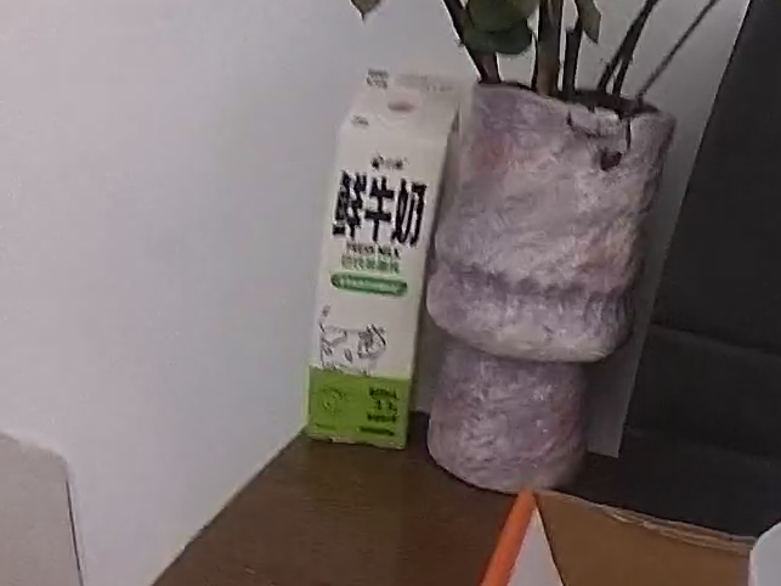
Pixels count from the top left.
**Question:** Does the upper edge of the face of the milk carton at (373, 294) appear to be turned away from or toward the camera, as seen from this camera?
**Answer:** Toward

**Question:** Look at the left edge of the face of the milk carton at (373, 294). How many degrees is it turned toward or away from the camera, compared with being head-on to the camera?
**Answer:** Away by 11°

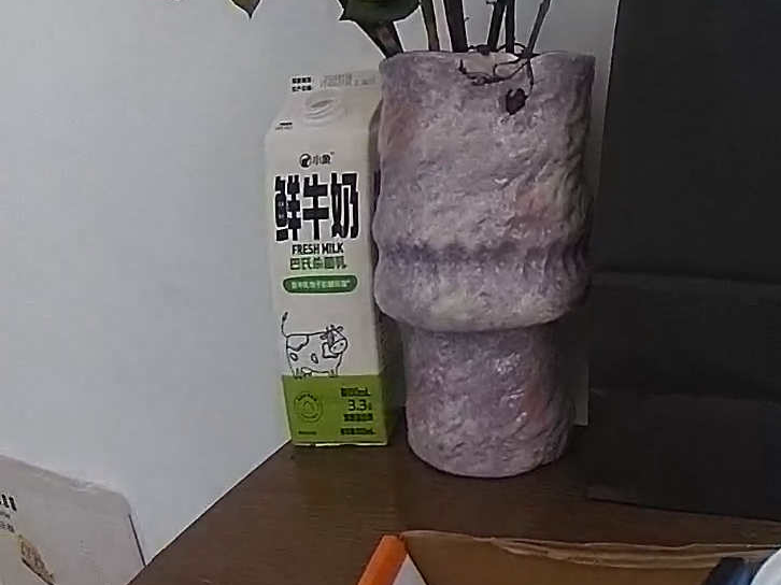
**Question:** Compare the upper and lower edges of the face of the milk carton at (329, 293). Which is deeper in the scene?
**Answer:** Lower

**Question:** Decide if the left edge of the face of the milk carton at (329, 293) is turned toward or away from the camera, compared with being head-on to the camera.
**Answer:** Away

